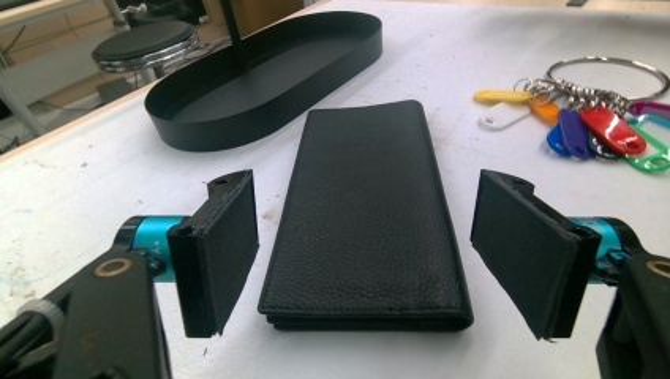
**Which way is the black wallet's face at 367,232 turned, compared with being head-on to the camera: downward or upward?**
Upward

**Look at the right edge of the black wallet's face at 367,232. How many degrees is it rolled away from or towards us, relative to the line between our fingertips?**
Towards us by 7°

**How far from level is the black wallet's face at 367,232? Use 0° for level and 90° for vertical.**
0°

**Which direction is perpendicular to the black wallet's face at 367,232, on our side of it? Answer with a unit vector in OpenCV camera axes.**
[-0.13, -0.74, -0.66]

